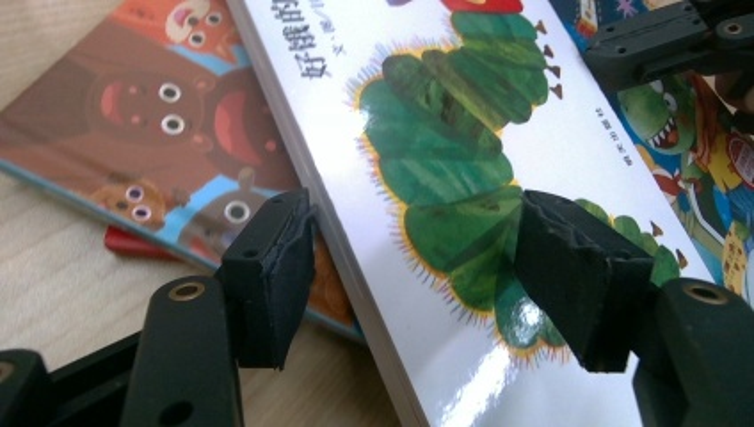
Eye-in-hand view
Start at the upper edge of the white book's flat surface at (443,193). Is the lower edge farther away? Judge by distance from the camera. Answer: No
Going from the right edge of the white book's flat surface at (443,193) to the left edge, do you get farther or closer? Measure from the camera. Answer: Closer
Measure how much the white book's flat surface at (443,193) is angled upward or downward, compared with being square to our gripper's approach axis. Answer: Up by 37°
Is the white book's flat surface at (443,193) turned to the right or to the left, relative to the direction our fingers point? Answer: Right
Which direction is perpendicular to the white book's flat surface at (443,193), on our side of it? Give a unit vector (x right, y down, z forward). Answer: [0.33, -0.31, -0.89]
